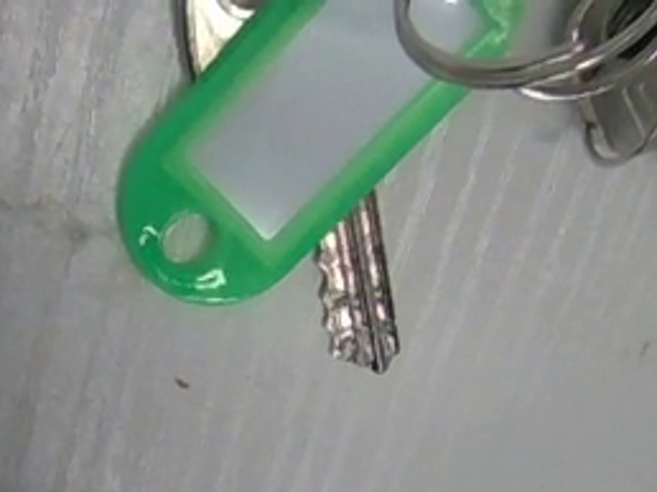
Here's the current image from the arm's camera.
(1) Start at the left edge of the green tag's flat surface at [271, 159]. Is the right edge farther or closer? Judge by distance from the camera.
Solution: farther
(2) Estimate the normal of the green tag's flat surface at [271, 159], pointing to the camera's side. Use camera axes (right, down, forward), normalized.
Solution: (0.40, 0.18, -0.90)
